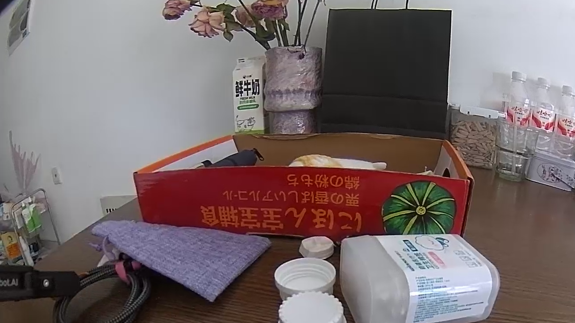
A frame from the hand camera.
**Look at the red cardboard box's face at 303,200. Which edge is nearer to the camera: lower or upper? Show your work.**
Normal (right, down, forward): [-0.33, 0.26, -0.91]
Result: Upper

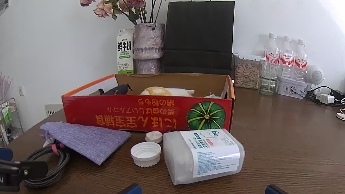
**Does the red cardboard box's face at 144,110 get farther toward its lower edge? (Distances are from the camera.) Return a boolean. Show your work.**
Normal (right, down, forward): [-0.23, 0.32, -0.92]
Result: True

